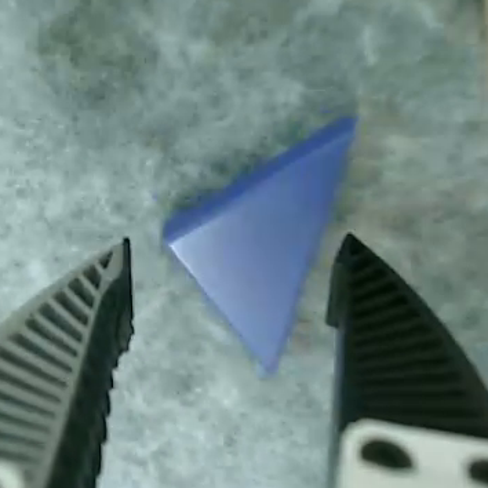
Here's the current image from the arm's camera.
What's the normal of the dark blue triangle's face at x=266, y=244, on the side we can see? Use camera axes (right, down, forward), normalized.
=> (0.14, 0.50, -0.85)
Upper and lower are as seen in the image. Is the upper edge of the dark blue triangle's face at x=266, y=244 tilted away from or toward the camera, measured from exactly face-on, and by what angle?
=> 31 deg toward
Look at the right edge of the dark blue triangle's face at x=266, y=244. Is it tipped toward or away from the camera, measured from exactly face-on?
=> away
